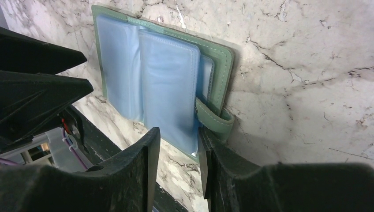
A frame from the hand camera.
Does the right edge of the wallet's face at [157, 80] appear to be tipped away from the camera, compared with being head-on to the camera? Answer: No.
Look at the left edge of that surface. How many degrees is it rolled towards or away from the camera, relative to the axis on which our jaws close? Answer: Away by 42 degrees.
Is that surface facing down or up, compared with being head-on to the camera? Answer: Down.
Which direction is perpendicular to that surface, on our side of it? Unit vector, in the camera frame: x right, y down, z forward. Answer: [-0.66, 0.34, -0.67]
